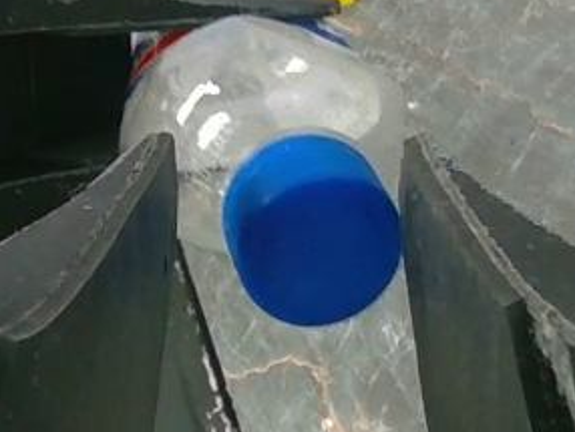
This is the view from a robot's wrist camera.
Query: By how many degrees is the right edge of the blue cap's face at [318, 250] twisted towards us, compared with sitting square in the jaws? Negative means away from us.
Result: -3
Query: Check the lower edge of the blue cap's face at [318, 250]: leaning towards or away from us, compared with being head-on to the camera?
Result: away
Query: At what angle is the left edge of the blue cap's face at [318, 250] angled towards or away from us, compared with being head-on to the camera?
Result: 4° towards
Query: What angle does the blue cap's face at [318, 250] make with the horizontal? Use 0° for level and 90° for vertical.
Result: 68°
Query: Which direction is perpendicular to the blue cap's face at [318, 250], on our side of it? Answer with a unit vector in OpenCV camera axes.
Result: (0.03, 0.40, -0.92)
